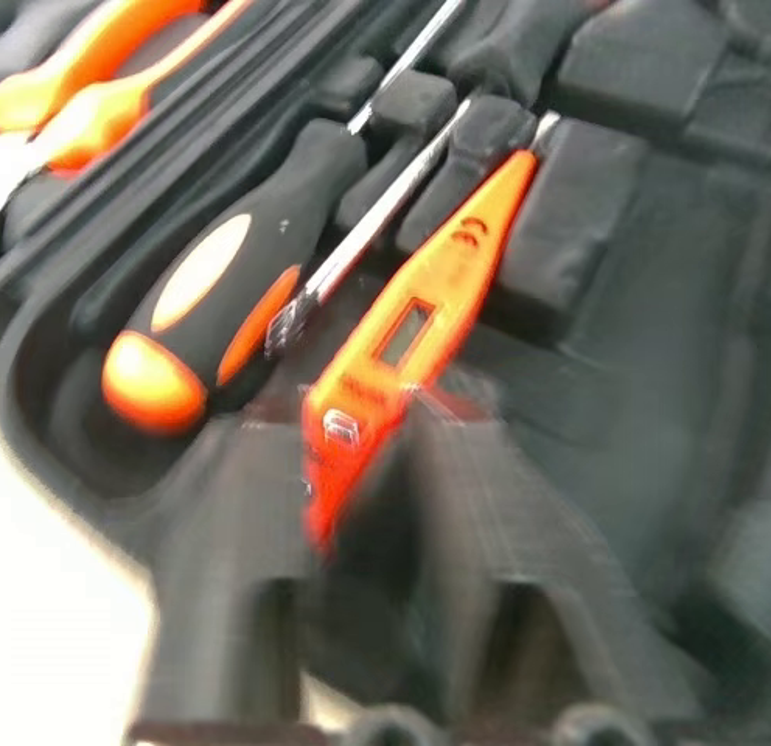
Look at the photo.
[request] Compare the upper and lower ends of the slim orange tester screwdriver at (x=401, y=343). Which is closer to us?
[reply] the lower end
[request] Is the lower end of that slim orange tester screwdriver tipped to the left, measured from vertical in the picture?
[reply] yes
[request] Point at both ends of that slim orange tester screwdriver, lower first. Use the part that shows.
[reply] (x=282, y=524) and (x=530, y=148)
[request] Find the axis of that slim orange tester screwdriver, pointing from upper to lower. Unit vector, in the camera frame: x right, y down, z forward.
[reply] x=-0.48, y=0.73, z=-0.48
